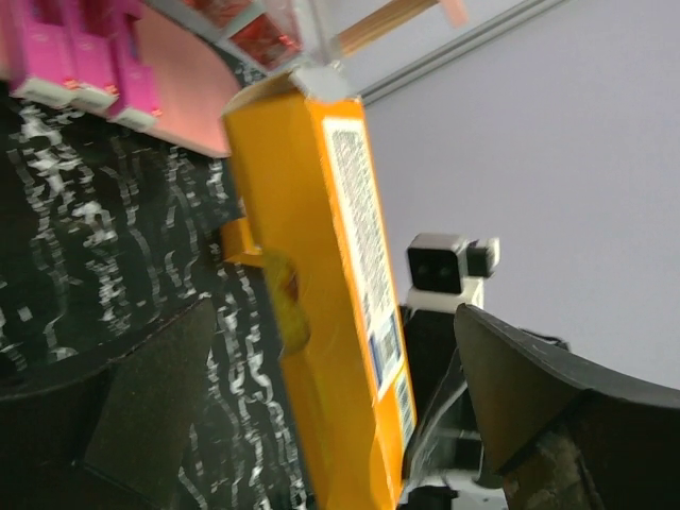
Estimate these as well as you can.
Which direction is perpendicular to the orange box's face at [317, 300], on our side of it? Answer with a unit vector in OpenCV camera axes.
x=-0.22, y=0.24, z=-0.95

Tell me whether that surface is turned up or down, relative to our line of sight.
down

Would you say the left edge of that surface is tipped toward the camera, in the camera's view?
no

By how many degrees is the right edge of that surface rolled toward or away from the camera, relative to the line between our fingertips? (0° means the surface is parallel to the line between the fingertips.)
toward by 12 degrees

